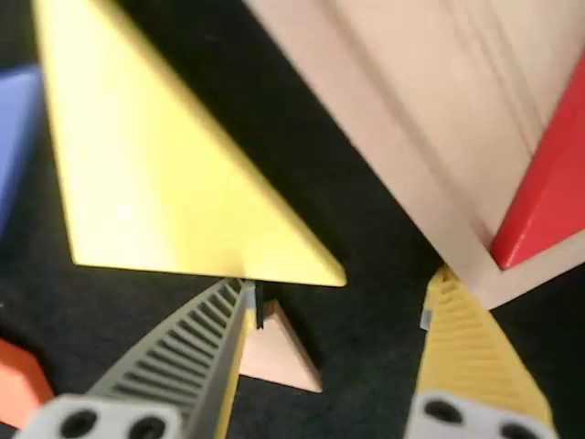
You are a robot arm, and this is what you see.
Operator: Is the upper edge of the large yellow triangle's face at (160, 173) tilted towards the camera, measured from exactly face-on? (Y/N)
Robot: Y
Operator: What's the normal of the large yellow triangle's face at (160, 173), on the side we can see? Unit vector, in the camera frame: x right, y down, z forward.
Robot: x=0.02, y=0.49, z=-0.87
